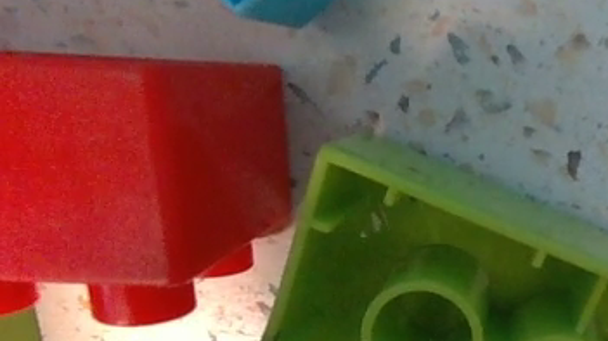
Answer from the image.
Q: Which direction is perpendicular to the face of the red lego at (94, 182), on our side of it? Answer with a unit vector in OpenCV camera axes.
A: (-0.27, 0.13, -0.95)
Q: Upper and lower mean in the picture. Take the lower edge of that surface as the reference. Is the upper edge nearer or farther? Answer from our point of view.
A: Nearer.
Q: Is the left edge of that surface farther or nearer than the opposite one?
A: Farther.
